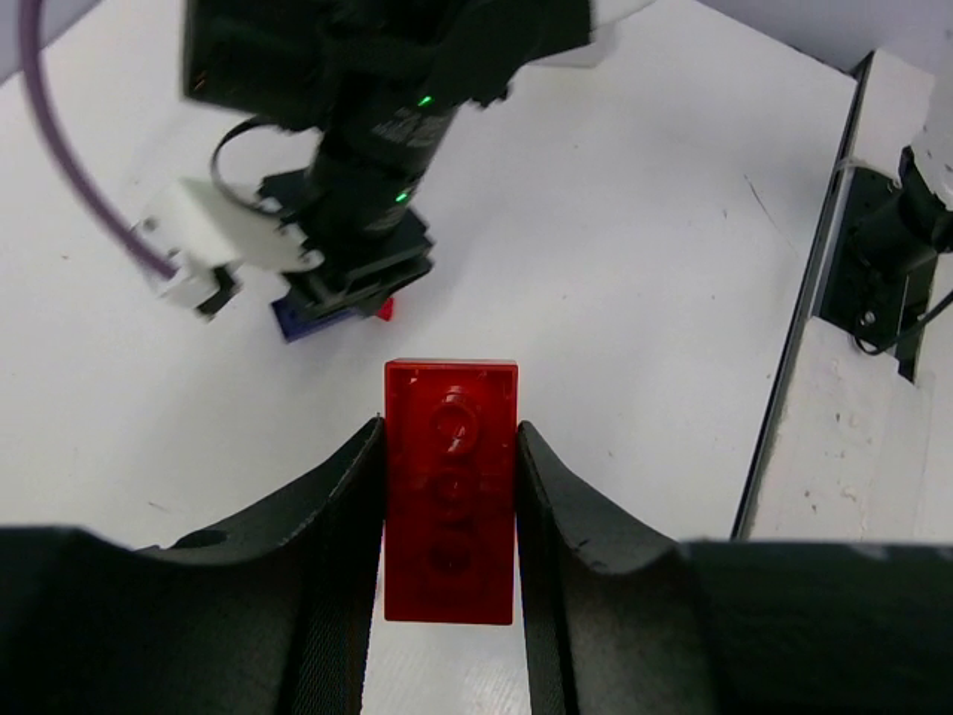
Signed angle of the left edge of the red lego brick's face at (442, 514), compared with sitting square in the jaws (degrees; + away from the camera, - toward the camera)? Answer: -5
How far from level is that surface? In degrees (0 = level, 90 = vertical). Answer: 19°
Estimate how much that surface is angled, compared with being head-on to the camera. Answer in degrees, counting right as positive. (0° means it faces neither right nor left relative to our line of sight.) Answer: 2
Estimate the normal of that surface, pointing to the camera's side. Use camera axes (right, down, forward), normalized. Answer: x=0.09, y=-0.05, z=-0.99
